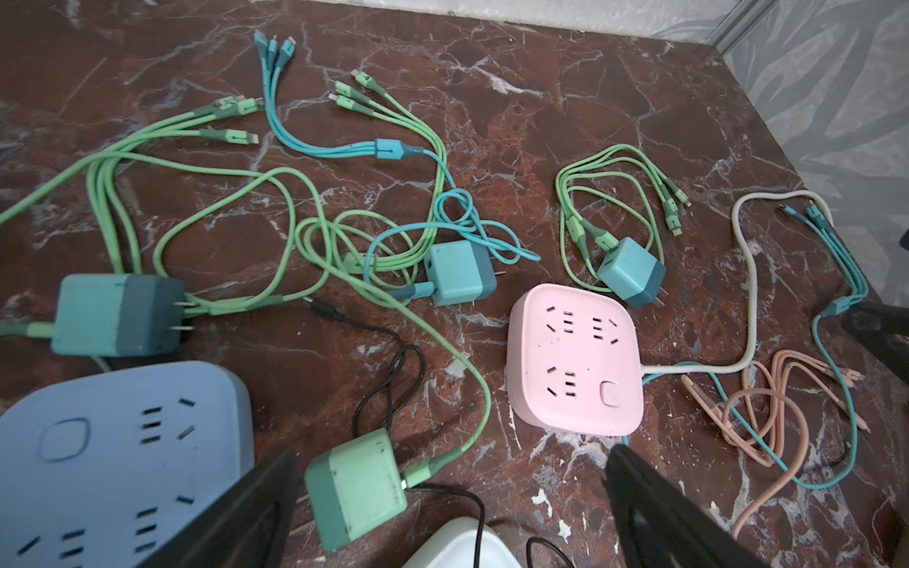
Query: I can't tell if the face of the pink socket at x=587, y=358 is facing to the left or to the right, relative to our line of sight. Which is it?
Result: Right.
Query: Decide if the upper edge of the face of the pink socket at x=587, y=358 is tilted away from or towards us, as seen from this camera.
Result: Away.
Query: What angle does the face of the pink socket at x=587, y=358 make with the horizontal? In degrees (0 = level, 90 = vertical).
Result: 1°.
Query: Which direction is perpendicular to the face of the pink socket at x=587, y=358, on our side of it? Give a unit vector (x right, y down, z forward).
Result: (0.26, -0.37, -0.89)
